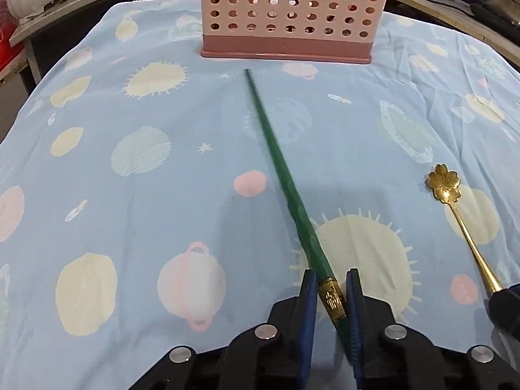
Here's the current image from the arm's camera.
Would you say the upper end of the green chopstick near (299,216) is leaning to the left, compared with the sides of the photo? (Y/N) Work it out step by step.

Ends: upper (246,69); lower (359,361)
Result: Y

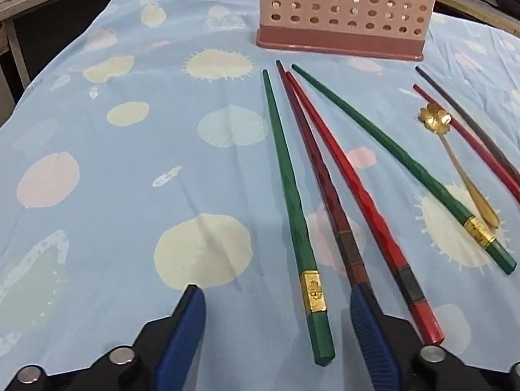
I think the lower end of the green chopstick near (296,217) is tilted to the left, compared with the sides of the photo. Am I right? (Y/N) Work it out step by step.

Ends: lower (326,365); upper (263,69)
Result: N

